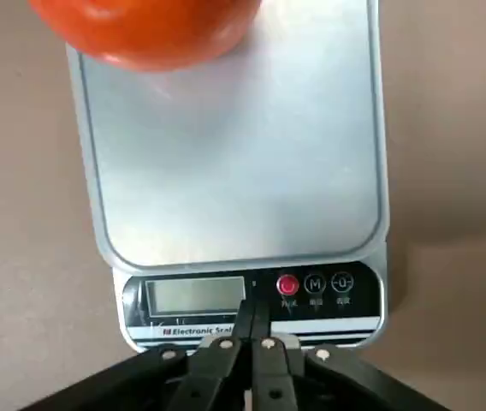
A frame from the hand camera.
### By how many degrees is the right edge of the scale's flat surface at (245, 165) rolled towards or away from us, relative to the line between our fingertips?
1 degree towards us.

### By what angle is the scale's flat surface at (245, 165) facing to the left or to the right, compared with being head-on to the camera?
7 degrees to the left.

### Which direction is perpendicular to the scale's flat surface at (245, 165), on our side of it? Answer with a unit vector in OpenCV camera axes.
[-0.13, 0.10, -0.99]

